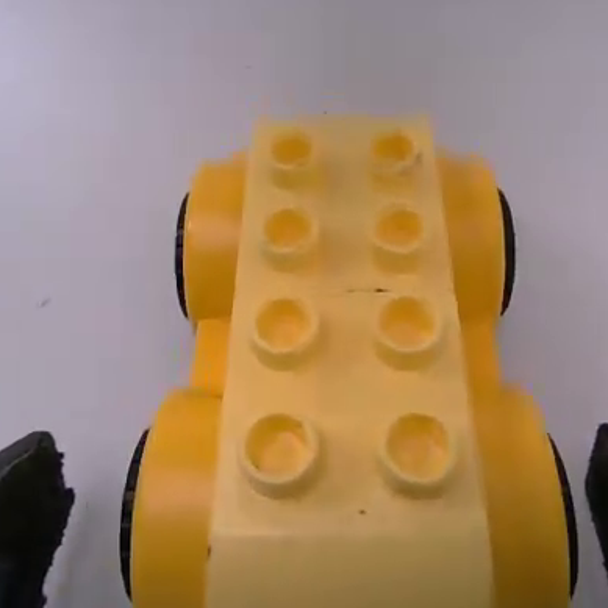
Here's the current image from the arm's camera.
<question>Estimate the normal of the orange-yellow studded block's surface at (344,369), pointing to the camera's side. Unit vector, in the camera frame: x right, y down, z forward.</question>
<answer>(-0.05, -0.52, -0.85)</answer>
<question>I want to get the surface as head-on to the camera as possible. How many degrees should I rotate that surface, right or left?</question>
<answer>0°</answer>
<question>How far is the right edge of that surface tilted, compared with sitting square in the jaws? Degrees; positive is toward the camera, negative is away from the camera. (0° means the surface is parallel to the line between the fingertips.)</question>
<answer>1</answer>
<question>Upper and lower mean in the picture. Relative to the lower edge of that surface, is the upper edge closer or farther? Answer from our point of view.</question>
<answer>farther</answer>
